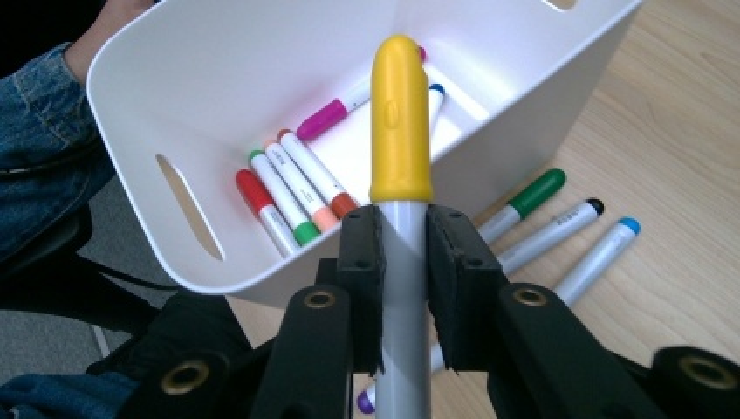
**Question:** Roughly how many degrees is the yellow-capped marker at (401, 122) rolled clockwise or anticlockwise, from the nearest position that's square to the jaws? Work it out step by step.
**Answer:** Ends: upper (399, 35); lower (402, 202)
Axis, lower to upper (right, down, forward): (0.00, -0.99, 0.15)
Fingers: (-0.01, -0.31, 0.95)
Result: 0°

